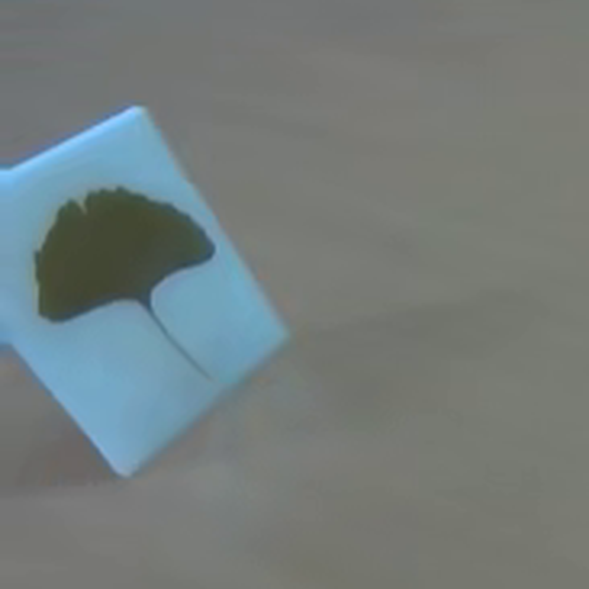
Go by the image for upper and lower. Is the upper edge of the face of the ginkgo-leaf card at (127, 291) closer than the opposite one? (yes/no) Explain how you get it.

Normal (right, down, forward): [0.65, 0.16, -0.74]
Result: Yes

